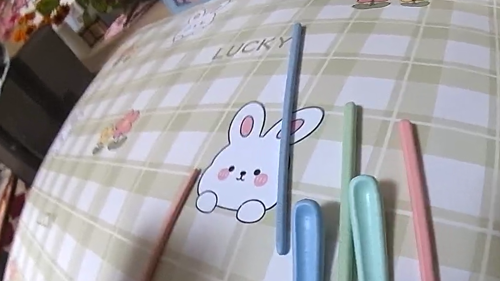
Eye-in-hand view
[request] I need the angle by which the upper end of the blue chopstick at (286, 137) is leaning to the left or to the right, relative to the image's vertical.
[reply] 4 degrees right
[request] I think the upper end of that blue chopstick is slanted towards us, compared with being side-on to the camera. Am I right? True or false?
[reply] false
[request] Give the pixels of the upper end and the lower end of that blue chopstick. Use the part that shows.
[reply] (299, 22) and (281, 254)
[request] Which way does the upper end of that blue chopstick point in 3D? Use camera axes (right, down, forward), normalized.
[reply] (0.11, -0.77, 0.63)
